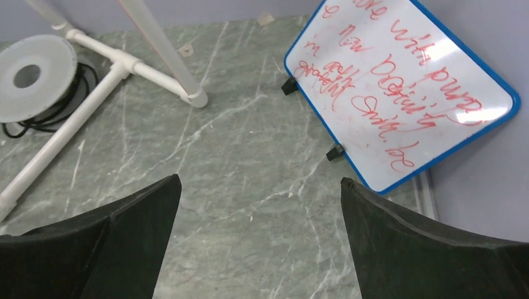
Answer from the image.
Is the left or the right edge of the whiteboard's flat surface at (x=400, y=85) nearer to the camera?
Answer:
right
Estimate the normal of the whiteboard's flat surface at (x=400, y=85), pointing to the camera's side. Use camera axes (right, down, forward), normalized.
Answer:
[-0.76, 0.11, -0.64]
